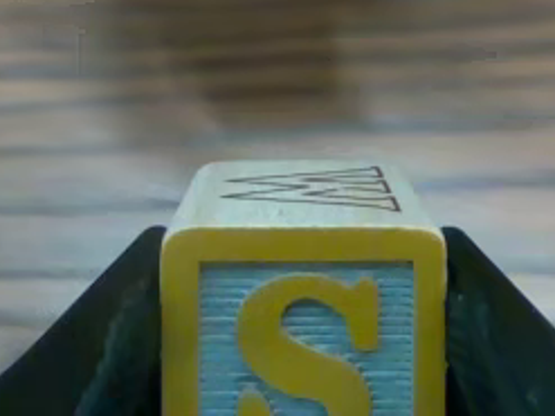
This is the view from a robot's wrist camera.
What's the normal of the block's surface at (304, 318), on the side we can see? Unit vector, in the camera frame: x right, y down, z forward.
x=0.00, y=0.18, z=-0.98

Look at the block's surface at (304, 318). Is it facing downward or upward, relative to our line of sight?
Down

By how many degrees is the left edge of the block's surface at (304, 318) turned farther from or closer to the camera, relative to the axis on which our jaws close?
1 degree closer

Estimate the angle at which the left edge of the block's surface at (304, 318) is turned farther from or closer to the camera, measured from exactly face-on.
2 degrees closer

